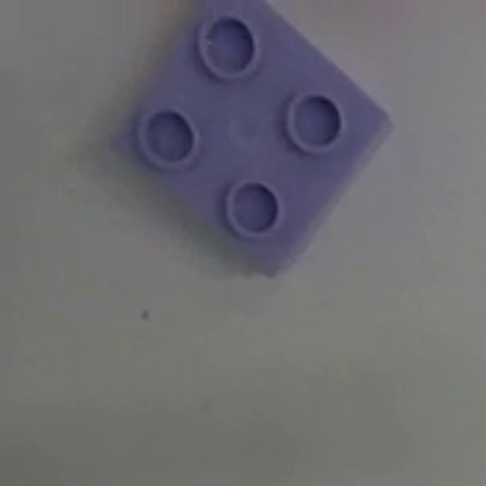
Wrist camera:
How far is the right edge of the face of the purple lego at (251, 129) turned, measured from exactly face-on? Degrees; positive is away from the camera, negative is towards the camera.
-10
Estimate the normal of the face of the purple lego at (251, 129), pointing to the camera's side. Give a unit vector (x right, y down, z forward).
x=-0.18, y=0.06, z=-0.98
